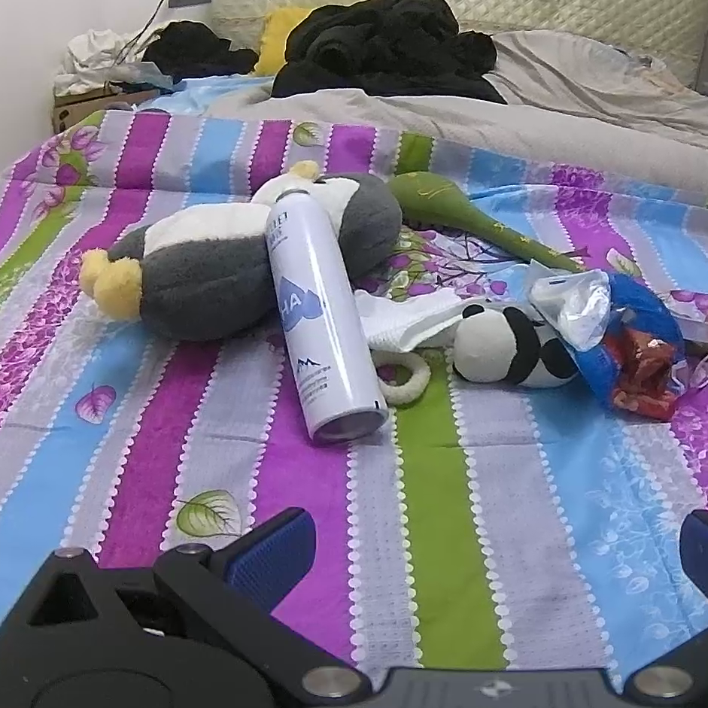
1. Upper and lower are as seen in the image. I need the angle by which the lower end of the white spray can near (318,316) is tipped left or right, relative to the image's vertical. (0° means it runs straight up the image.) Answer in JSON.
{"direction": "right", "degrees": 15}
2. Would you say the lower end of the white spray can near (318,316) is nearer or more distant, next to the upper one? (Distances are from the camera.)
Nearer.
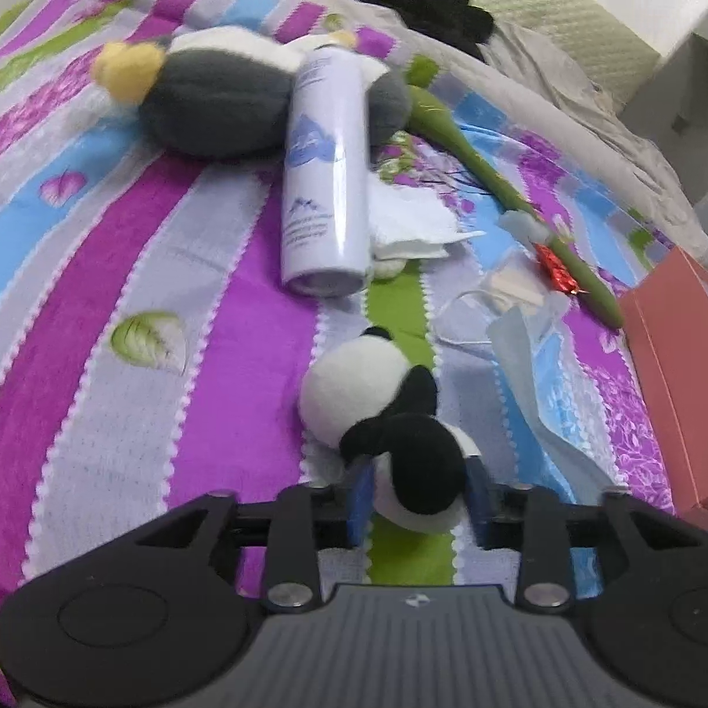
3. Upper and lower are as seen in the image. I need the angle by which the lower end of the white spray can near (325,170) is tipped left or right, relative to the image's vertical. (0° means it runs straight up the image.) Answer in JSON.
{"direction": "left", "degrees": 1}
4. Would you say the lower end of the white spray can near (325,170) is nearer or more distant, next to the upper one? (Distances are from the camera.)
Nearer.
